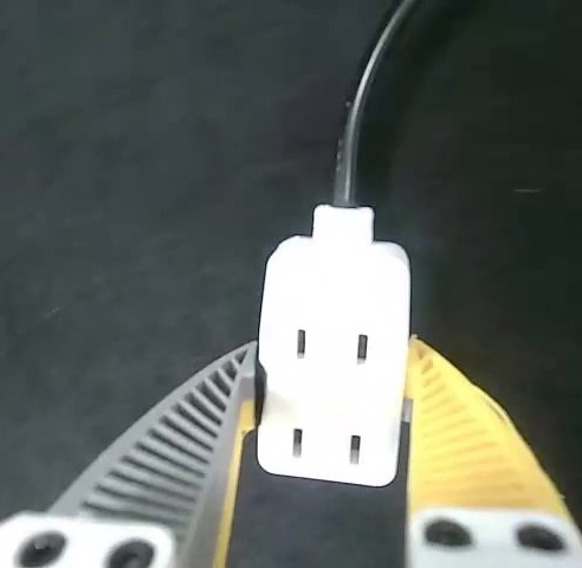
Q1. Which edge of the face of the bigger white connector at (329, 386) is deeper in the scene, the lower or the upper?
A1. the lower edge

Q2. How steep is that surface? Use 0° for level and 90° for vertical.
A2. 4°

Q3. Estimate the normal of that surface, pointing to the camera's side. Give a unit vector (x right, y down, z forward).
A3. (-0.16, 0.21, -0.96)

